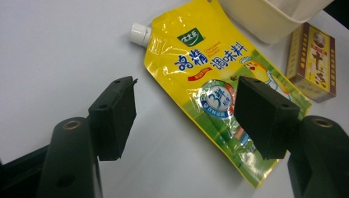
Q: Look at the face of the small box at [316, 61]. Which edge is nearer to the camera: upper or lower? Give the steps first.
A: Normal (right, down, forward): [0.26, -0.41, -0.87]
Result: Lower.
